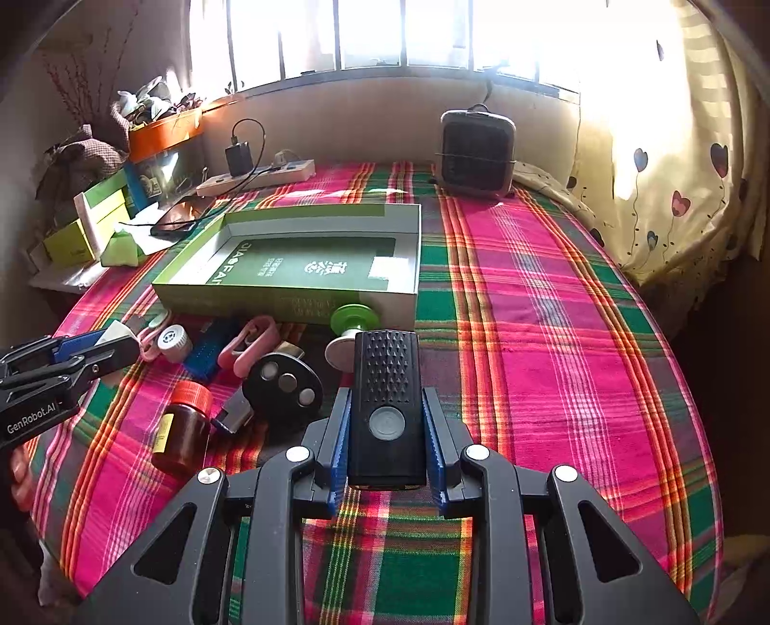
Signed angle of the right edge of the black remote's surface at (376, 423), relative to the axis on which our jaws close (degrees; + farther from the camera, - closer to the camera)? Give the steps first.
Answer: Normal (right, down, forward): [-0.03, -0.64, -0.76]
Line between the fingertips: [1.00, 0.00, 0.01]
Result: -2
